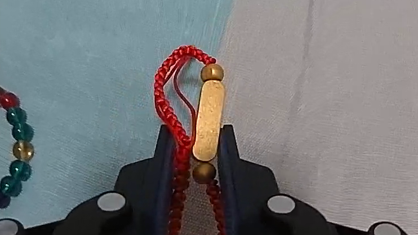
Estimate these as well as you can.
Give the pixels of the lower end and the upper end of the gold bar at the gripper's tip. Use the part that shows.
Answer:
column 203, row 161 and column 214, row 80
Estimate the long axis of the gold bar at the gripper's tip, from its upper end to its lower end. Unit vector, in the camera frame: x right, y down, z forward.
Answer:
(-0.12, 0.95, -0.29)
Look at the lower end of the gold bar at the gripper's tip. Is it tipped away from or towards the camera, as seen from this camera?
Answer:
Towards the camera.
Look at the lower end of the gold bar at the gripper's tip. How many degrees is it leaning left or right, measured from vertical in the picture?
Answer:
Left by 7 degrees.
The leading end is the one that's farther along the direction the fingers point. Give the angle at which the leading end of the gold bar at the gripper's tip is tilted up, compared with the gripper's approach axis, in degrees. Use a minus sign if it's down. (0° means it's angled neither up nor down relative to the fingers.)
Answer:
47
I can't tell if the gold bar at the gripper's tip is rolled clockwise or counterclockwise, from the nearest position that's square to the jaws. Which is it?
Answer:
Clockwise.
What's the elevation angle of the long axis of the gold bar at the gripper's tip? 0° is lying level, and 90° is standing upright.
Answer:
3 degrees.
